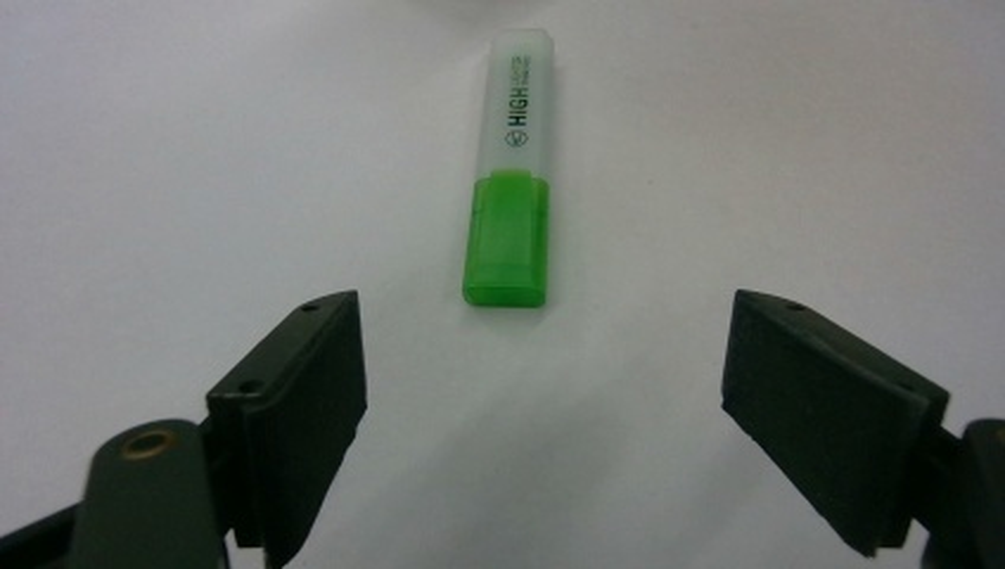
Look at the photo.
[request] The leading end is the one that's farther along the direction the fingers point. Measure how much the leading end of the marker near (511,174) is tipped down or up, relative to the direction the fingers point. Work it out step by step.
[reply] Ends: upper (520,28); lower (503,306)
Axis, lower to upper (right, down, forward): [0.05, -0.86, 0.51]
Fingers: [0.00, -0.30, 0.95]
Result: Up by 42°.
